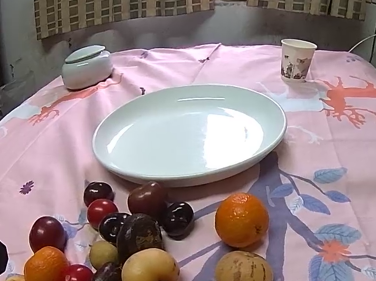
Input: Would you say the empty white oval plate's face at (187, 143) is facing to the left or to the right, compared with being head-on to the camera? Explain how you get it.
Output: Normal (right, down, forward): [-0.12, -0.85, -0.52]
Result: Left
